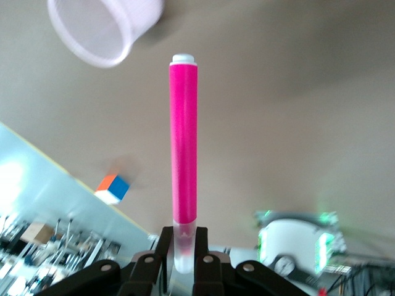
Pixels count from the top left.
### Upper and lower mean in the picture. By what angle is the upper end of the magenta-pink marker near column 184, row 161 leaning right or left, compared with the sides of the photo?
1 deg left

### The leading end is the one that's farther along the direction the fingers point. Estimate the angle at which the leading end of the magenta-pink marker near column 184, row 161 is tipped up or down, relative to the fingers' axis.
74 deg down

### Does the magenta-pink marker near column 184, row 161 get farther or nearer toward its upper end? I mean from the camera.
nearer

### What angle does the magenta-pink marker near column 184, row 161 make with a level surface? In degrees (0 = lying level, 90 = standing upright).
30 deg

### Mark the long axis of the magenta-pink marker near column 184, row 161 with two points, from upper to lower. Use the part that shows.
column 183, row 53 and column 185, row 272

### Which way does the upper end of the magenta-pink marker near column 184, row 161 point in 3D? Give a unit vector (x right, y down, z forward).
x=0.01, y=-0.94, z=-0.35

